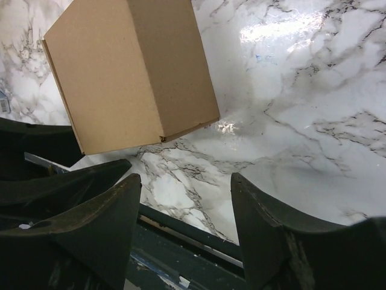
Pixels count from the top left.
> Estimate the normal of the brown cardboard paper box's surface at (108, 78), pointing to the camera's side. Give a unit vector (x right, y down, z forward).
(-0.60, 0.28, -0.75)
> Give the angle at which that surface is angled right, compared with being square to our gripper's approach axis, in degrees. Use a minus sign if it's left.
-40
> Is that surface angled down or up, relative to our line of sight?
Down.
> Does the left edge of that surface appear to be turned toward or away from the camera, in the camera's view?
Away.
